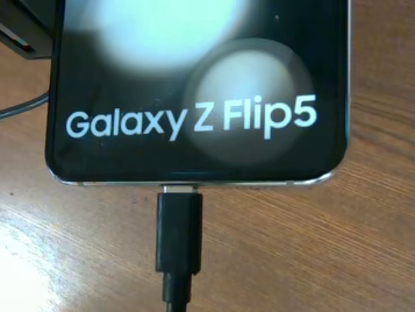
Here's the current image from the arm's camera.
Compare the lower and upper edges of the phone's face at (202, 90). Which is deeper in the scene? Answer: upper
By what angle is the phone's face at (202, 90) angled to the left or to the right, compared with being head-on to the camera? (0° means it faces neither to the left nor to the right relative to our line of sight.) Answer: 13 degrees left
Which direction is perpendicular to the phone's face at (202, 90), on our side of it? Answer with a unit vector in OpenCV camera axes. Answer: x=-0.19, y=-0.21, z=-0.96
